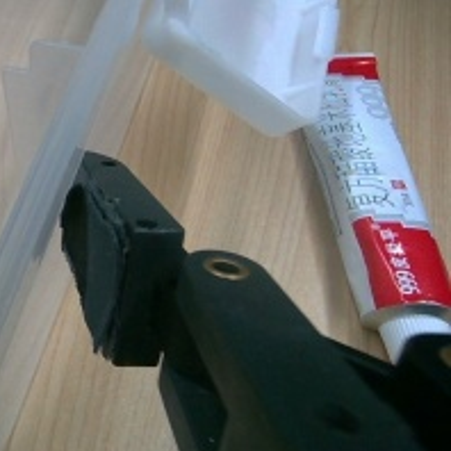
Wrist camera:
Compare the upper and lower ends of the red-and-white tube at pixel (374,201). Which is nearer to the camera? the lower end
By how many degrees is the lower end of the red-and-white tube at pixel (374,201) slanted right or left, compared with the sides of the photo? right by 15 degrees
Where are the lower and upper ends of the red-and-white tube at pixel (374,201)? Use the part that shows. (417,359) and (336,55)
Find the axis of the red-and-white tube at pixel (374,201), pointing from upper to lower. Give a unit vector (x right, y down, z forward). [0.03, 0.83, -0.56]
